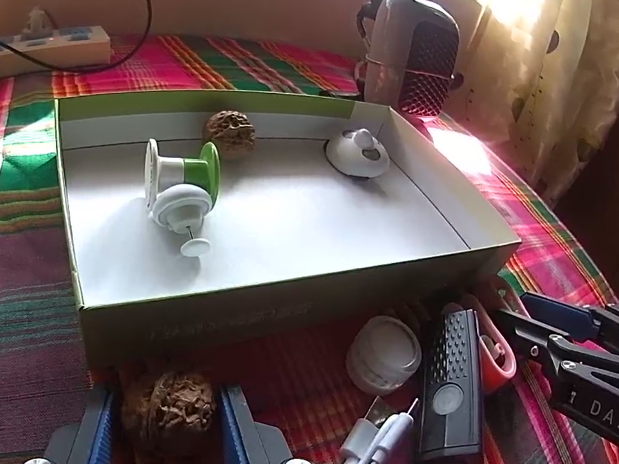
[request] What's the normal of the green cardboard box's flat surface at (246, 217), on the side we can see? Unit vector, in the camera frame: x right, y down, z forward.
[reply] [0.34, -0.72, -0.60]
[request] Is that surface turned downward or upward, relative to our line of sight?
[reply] up
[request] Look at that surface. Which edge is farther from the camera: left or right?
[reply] right
